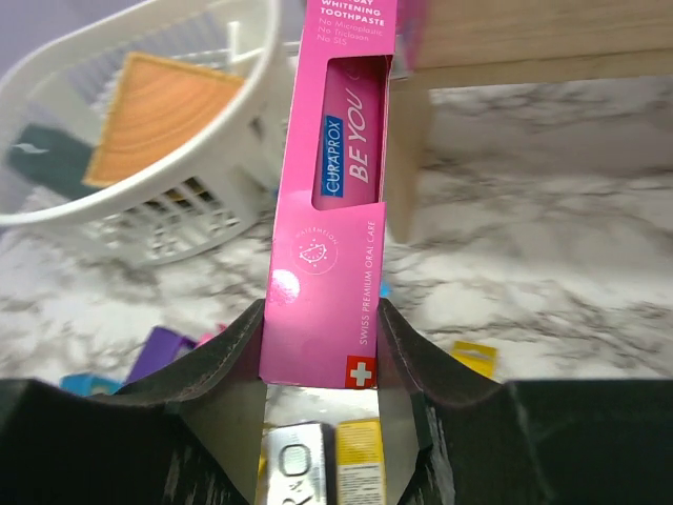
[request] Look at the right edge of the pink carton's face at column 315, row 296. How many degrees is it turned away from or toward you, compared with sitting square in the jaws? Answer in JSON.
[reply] {"direction": "away", "degrees": 4}
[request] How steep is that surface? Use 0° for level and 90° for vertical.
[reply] 27°
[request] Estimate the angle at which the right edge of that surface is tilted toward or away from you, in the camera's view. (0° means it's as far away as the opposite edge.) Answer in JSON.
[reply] {"direction": "away", "degrees": 1}
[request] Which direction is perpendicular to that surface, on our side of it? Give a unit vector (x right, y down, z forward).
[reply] [0.07, -0.21, -0.98]
